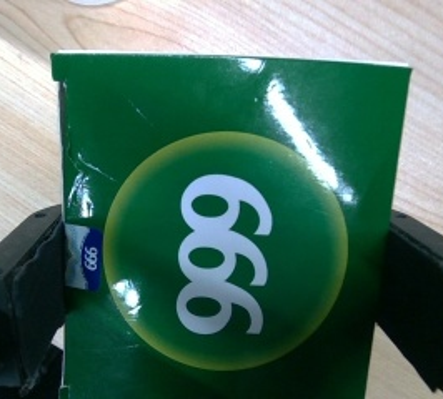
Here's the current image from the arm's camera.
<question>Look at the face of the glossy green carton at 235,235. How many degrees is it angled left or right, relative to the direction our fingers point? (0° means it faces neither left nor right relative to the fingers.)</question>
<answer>left by 2 degrees</answer>
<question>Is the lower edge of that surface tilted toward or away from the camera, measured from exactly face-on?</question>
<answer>away</answer>
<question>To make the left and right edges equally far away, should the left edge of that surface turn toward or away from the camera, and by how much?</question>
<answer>turn it away from the camera by 7 degrees</answer>
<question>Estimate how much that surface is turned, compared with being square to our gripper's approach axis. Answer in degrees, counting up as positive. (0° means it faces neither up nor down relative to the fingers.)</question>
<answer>9</answer>
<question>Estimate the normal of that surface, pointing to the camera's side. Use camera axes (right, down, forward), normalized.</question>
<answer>x=0.08, y=0.16, z=-0.98</answer>
